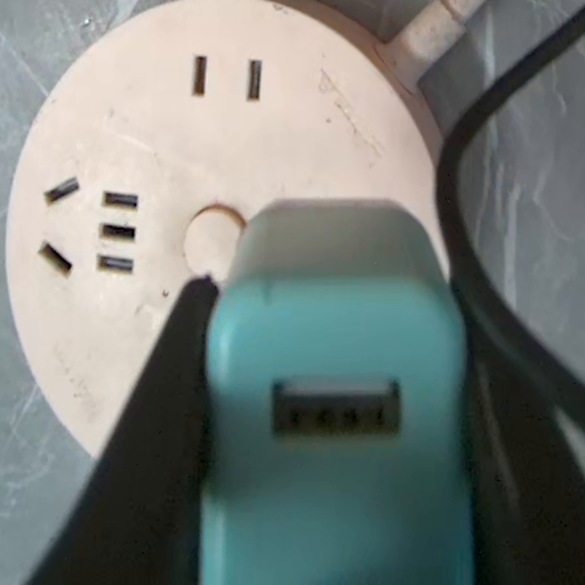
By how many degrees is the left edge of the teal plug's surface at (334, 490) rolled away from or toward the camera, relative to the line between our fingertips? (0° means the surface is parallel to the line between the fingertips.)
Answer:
1° away.
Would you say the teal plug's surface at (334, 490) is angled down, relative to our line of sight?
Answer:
Yes.
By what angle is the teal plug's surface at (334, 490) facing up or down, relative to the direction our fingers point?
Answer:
38° up.
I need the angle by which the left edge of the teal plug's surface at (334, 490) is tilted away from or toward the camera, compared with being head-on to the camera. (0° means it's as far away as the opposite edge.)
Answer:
0°.
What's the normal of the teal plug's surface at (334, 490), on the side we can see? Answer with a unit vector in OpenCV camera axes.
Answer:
(-0.06, 0.26, -0.96)
